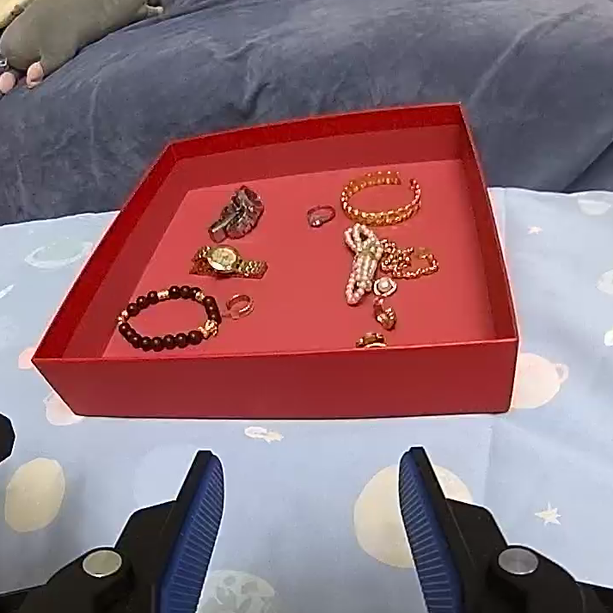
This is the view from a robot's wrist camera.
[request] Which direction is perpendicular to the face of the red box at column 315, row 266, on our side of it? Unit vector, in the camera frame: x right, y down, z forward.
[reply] x=-0.20, y=-0.70, z=-0.68
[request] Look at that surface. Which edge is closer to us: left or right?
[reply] the right edge
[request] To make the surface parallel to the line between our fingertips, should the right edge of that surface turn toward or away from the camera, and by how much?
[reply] turn it 12° away from the camera
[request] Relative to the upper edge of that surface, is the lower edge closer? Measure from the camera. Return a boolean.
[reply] true
